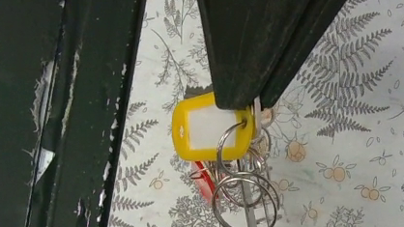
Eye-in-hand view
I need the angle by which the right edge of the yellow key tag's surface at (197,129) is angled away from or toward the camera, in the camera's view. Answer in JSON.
{"direction": "toward", "degrees": 43}

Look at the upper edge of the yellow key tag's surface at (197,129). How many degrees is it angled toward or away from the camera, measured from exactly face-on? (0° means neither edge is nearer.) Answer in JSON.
{"direction": "away", "degrees": 4}

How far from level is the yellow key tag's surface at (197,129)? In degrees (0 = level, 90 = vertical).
36 degrees.

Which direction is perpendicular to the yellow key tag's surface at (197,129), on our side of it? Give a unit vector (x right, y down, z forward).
(-0.67, -0.09, -0.74)

